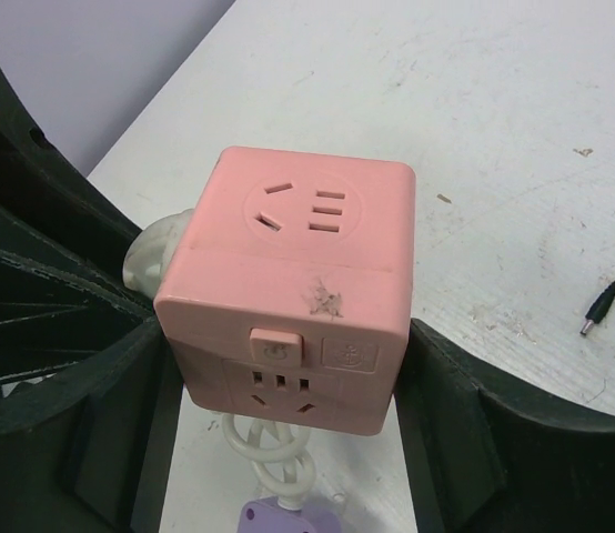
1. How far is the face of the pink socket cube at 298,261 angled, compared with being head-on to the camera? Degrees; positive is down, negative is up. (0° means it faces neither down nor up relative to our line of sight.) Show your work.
Normal (right, down, forward): x=0.00, y=-0.64, z=-0.77
Result: -40
